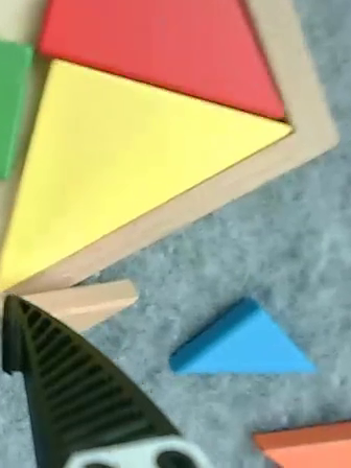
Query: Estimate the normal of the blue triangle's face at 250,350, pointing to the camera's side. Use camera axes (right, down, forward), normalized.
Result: [0.32, 0.35, -0.88]
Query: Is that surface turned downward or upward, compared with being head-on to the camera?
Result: Down.
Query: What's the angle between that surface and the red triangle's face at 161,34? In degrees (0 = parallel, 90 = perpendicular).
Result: 3°.
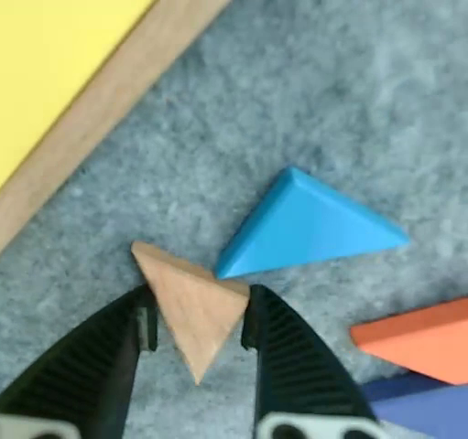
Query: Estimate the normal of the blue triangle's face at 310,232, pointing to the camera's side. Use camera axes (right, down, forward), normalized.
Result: [0.06, 0.49, -0.87]
